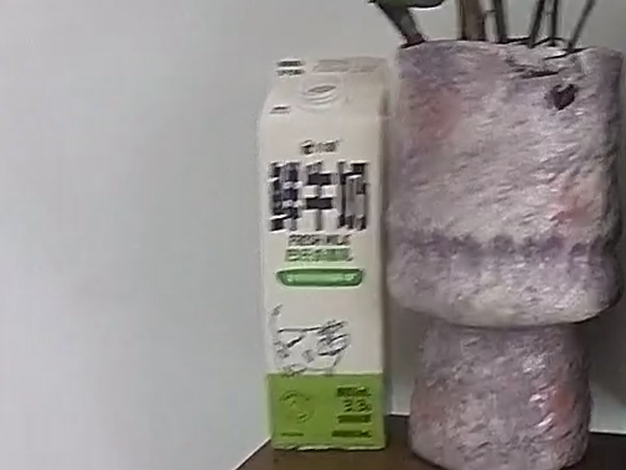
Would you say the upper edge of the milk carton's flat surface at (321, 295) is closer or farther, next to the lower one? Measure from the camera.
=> closer
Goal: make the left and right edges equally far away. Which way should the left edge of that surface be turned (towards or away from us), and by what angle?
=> turn it 9° towards us
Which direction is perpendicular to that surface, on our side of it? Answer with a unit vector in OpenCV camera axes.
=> x=-0.16, y=0.14, z=-0.98
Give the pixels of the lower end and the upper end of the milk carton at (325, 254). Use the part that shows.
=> (333, 449) and (325, 58)
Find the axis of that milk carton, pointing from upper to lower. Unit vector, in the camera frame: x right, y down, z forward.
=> x=0.02, y=0.99, z=0.14
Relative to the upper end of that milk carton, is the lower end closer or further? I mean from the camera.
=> further
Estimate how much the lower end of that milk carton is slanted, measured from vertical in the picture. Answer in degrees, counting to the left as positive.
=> -1
